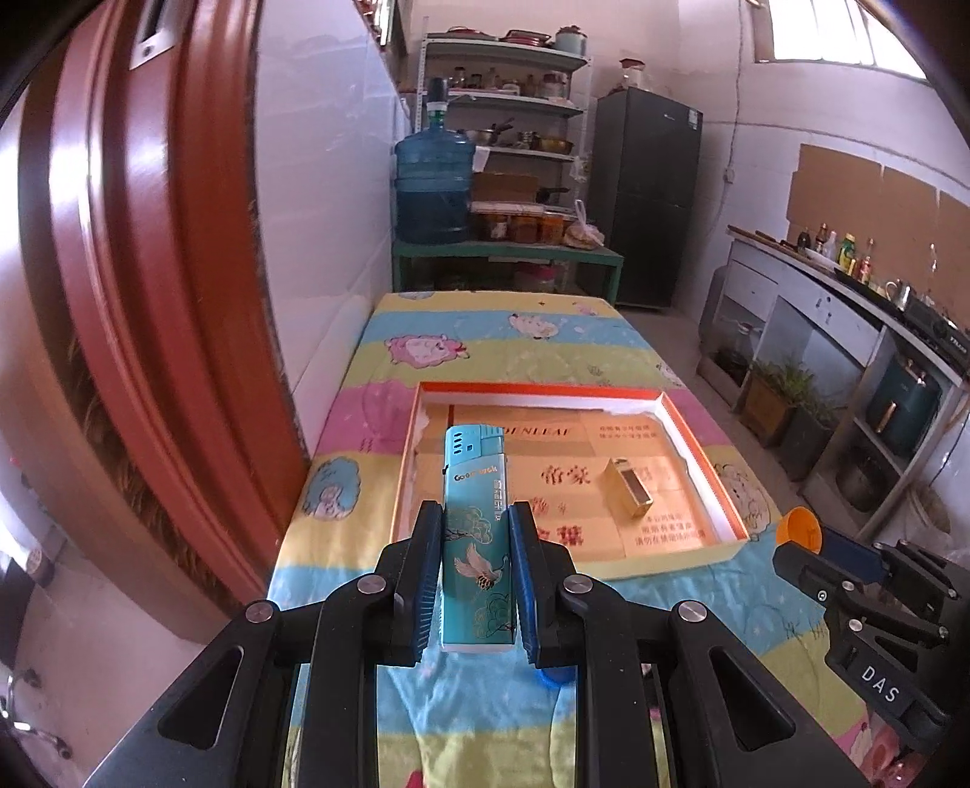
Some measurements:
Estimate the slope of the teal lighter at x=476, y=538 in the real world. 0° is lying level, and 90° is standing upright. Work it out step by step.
Ends: upper x=476, y=424; lower x=477, y=651
Axis, lower to upper (right, down, forward): x=-0.01, y=-0.78, z=0.62
Up: x=0.06, y=-0.83, z=-0.56
Result: 18°
